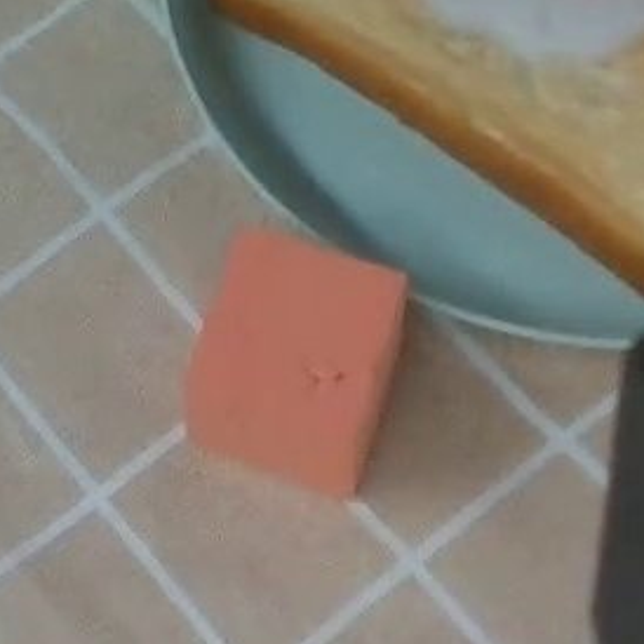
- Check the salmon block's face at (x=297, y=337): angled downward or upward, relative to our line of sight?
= upward
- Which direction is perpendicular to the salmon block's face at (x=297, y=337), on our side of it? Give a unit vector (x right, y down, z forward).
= (-0.01, -0.37, -0.93)
